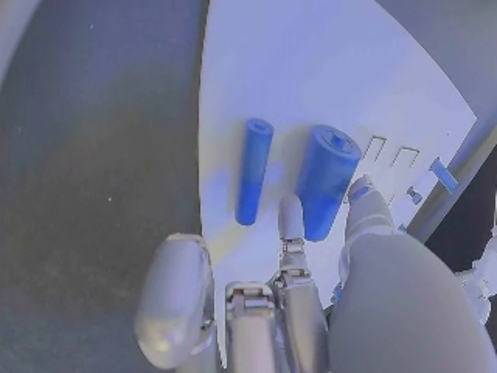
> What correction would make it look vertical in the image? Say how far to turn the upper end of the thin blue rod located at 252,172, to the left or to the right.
Turn it to the left by 9°
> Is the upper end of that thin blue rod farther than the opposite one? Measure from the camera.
No
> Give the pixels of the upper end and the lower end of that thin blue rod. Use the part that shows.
262,119 and 245,225
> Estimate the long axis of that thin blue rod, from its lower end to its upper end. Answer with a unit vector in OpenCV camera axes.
[0.14, -0.81, -0.58]
